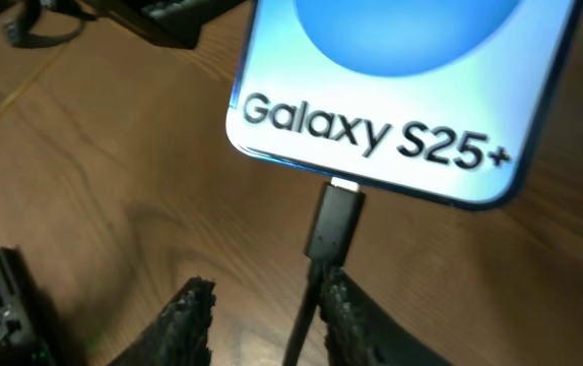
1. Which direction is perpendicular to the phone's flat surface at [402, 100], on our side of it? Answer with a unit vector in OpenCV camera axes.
x=-0.19, y=0.04, z=-0.98
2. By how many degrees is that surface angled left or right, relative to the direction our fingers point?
left by 18 degrees
